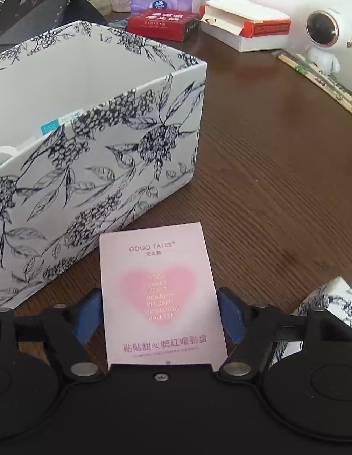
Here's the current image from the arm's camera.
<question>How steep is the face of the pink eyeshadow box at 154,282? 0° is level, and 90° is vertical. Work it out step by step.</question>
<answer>Normal (right, down, forward): x=-0.02, y=-0.58, z=-0.82
Up: x=0.04, y=-0.47, z=-0.88
Result: 8°.</answer>
